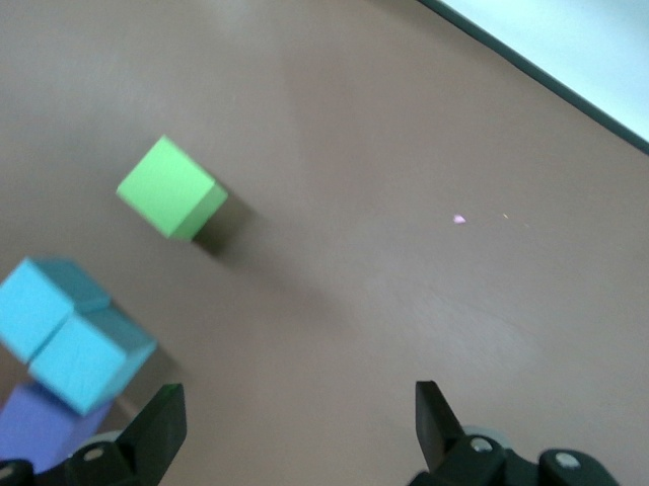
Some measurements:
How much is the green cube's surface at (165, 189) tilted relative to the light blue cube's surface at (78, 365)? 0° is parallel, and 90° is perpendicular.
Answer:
2°
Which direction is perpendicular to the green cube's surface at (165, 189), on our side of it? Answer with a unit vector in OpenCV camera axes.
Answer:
[0.00, -0.03, -1.00]
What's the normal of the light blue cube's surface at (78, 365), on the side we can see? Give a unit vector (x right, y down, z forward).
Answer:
[0.02, -0.06, -1.00]
